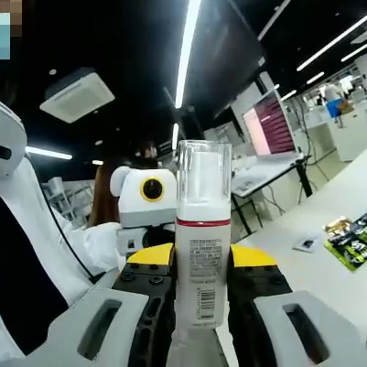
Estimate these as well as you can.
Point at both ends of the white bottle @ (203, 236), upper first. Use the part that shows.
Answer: (207, 141) and (199, 329)
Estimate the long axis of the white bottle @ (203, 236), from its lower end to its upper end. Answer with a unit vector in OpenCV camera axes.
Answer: [0.06, -1.00, 0.07]
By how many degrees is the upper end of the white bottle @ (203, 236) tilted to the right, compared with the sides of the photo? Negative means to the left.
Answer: 2
